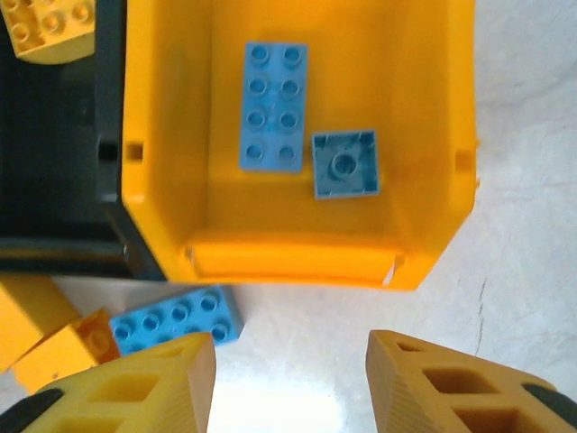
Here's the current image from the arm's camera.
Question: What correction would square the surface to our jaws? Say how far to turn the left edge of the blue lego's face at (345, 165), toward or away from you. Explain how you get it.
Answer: Normal (right, down, forward): (-0.12, 0.01, -0.99)
Line between the fingertips: (1.00, -0.01, 0.00)
Result: turn it toward me by 7°

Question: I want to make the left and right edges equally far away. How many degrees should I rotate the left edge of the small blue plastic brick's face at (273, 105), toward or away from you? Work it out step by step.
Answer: Normal (right, down, forward): (0.00, 0.05, -1.00)
Result: turn it toward me by 3°

